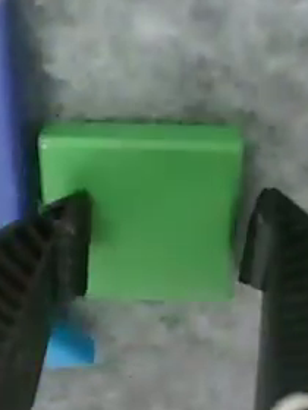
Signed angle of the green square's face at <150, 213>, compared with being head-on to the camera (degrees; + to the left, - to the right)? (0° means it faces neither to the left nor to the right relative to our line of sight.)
0

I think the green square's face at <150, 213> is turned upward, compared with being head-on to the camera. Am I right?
no

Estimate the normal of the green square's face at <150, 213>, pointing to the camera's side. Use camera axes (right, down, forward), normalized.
(0.00, 0.59, -0.81)

